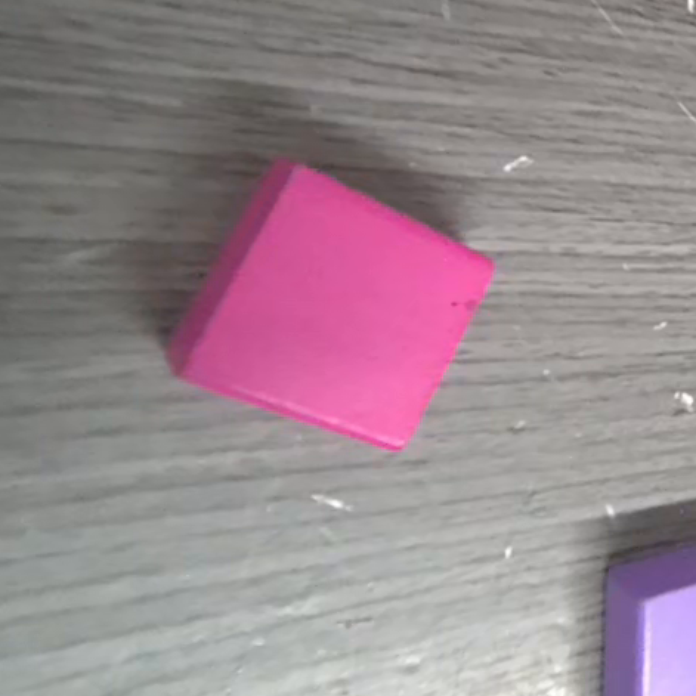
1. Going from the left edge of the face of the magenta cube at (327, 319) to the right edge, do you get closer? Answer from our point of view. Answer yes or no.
no
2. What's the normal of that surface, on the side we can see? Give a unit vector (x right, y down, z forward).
(0.22, 0.19, -0.96)
